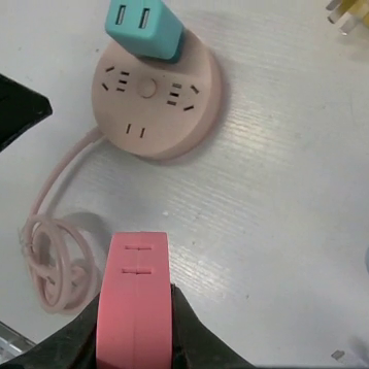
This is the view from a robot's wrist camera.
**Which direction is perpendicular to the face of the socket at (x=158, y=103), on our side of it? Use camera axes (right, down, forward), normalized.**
x=-0.33, y=-0.07, z=-0.94

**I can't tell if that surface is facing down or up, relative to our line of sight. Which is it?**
up

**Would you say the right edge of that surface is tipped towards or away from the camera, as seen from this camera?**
towards the camera

